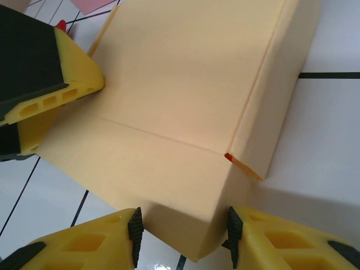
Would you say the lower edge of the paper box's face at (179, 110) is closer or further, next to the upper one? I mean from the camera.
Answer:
closer
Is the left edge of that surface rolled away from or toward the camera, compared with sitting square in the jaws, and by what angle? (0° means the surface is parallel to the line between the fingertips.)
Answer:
away from the camera by 30°
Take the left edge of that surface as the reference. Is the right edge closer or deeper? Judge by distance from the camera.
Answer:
closer
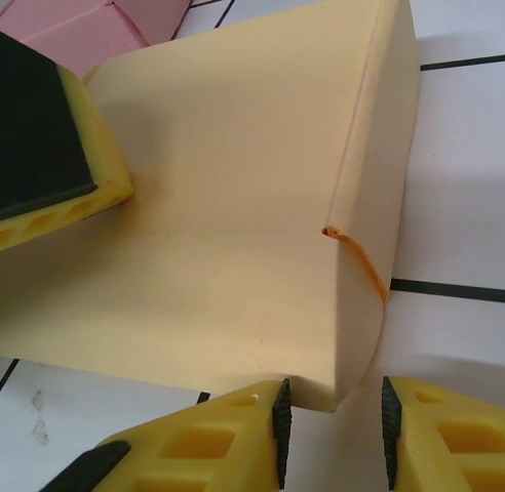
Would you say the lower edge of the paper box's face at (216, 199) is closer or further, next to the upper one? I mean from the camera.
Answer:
closer
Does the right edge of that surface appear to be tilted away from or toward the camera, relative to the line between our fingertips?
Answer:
toward the camera
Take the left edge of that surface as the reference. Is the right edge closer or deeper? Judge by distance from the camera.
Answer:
closer
